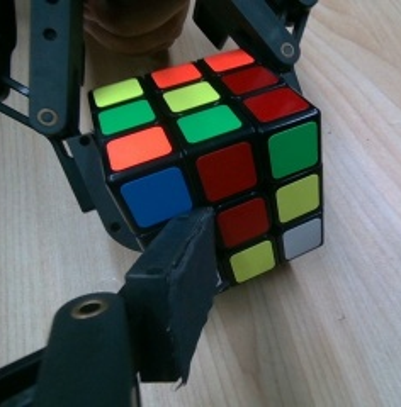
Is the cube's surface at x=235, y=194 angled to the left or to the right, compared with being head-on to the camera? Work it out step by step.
Normal (right, down, forward): x=0.24, y=0.53, z=-0.81
Result: To the right
